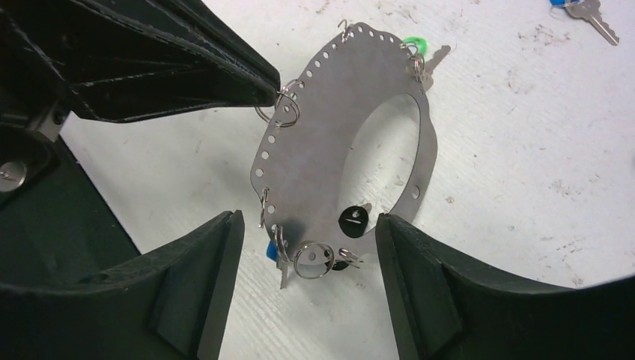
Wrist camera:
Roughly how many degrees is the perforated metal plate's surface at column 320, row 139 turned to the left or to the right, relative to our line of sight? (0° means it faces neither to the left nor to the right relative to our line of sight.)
37 degrees right.
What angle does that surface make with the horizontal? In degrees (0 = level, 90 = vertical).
46 degrees.
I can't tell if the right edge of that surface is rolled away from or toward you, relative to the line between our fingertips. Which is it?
Away.
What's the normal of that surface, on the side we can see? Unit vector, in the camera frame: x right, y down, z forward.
[0.59, -0.04, -0.81]
